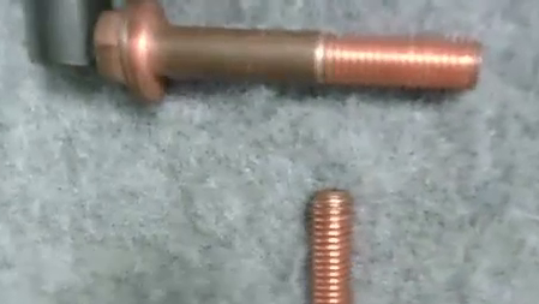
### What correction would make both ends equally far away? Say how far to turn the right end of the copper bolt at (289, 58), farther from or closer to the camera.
Turn it 15° farther from the camera.

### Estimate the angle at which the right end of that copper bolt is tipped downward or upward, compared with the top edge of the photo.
3° down.

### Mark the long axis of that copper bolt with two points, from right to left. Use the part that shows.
(479, 67) and (95, 48)

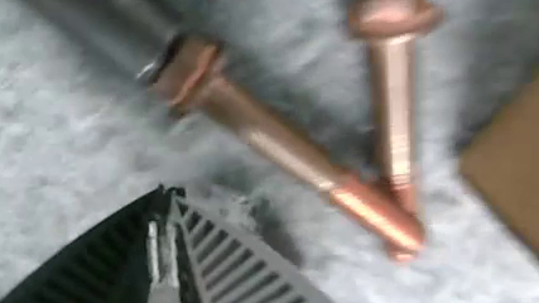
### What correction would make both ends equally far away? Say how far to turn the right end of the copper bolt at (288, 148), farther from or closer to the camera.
Turn it 27° closer to the camera.

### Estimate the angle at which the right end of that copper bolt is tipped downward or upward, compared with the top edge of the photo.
36° down.

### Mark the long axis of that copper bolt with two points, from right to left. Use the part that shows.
(422, 245) and (167, 60)

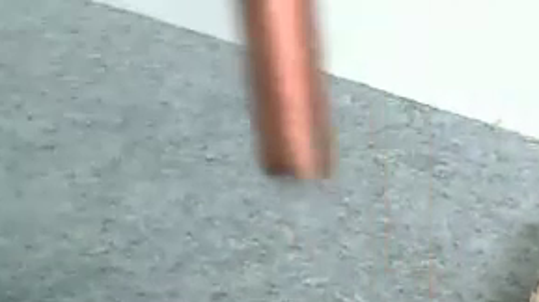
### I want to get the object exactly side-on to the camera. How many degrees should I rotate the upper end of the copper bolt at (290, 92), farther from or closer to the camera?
Turn it 5° closer to the camera.

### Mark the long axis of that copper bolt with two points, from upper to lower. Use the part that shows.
(281, 0) and (299, 177)

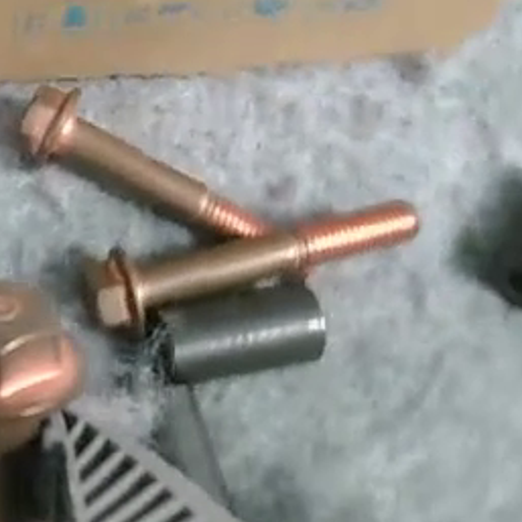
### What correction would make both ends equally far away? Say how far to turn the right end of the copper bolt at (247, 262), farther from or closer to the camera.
Turn it 22° closer to the camera.

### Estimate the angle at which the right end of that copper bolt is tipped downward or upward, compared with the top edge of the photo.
15° up.

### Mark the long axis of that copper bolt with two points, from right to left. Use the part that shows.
(417, 215) and (92, 304)

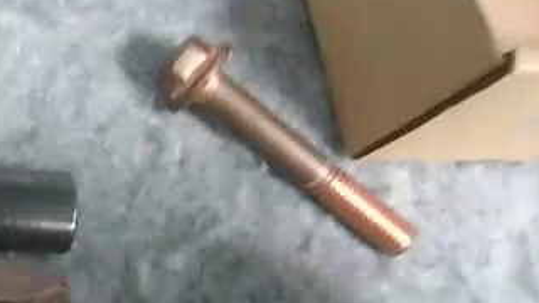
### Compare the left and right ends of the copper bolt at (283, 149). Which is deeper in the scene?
Right.

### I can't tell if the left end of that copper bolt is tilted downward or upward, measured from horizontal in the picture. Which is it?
Up.

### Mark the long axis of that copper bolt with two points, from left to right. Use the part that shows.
(170, 57) and (406, 248)

